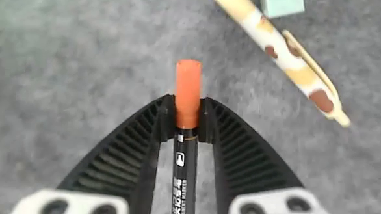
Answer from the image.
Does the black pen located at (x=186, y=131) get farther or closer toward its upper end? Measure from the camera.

Closer

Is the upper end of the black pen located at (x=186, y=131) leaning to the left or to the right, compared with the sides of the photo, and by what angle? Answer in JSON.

{"direction": "right", "degrees": 3}

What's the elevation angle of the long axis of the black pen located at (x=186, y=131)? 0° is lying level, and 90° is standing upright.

14 degrees

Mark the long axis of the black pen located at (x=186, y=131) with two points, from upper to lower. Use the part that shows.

(x=190, y=60) and (x=182, y=213)

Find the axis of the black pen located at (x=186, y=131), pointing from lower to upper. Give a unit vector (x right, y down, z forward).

[0.04, -0.97, -0.22]

